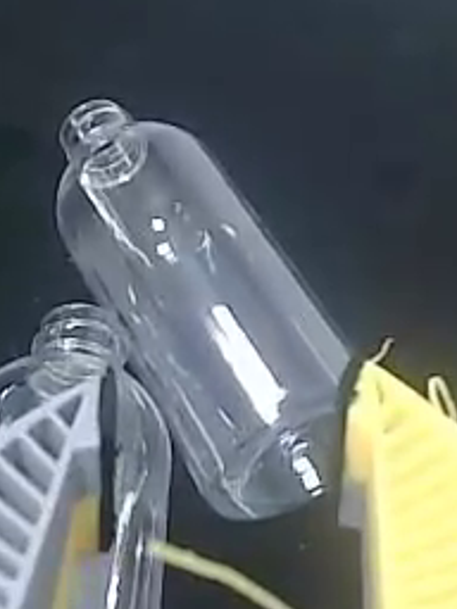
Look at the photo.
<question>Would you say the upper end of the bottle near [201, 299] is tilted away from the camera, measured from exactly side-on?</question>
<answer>yes</answer>
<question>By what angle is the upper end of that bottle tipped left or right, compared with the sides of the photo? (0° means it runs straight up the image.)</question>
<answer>left by 28 deg</answer>
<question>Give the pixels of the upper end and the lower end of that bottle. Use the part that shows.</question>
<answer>[93, 99] and [309, 500]</answer>
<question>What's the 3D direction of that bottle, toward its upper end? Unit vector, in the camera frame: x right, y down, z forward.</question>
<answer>[-0.42, -0.76, 0.50]</answer>
